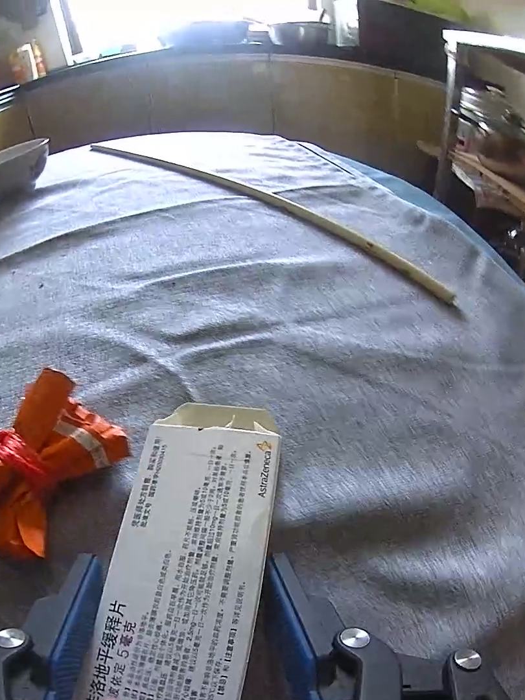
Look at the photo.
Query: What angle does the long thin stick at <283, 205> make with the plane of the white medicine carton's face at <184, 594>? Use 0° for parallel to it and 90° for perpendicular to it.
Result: 2 degrees
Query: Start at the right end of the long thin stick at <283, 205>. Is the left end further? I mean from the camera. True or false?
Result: true
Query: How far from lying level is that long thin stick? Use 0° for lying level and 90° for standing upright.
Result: 0 degrees
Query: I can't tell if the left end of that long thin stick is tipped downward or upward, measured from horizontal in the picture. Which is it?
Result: up
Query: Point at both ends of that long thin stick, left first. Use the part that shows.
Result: <89, 148> and <459, 304>
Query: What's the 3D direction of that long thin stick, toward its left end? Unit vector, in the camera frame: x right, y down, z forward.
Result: (-0.64, -0.54, 0.55)
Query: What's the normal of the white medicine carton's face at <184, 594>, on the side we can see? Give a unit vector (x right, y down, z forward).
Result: (-0.01, -0.69, -0.73)
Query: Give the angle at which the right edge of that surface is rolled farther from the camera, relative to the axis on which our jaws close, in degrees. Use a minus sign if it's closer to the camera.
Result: -11
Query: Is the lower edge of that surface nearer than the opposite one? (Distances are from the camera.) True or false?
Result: true
